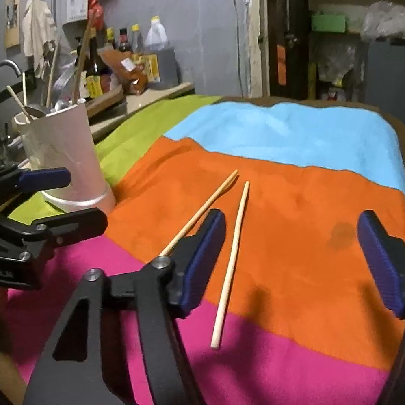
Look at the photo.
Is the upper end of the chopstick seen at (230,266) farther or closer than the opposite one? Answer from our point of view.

Farther.

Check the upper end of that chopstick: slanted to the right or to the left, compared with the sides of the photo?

To the right.

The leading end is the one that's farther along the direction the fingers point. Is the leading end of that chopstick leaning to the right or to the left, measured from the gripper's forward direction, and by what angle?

1 deg to the left.

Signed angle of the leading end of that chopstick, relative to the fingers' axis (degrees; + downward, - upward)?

-10

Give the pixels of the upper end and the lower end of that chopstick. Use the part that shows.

(248,181) and (216,349)

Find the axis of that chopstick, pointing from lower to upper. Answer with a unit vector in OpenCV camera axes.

[0.27, -0.61, 0.75]

